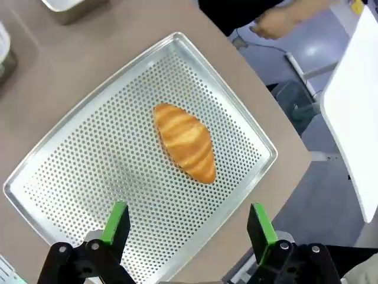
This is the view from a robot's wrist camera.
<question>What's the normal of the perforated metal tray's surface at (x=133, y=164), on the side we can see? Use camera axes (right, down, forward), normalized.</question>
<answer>x=0.32, y=-0.07, z=-0.94</answer>
